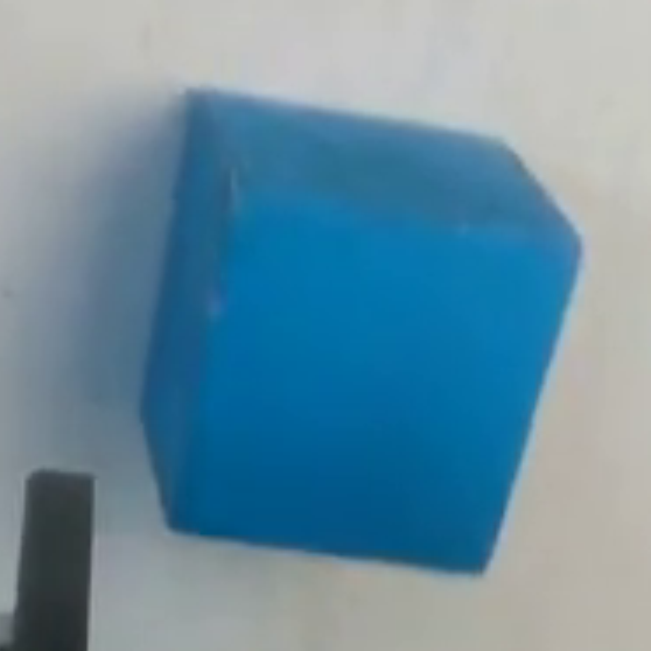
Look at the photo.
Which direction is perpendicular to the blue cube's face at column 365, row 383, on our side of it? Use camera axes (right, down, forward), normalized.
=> x=0.16, y=0.37, z=-0.92
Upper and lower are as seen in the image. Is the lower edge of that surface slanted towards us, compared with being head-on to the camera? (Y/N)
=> N
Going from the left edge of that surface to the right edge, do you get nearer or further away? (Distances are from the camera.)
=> Further away.
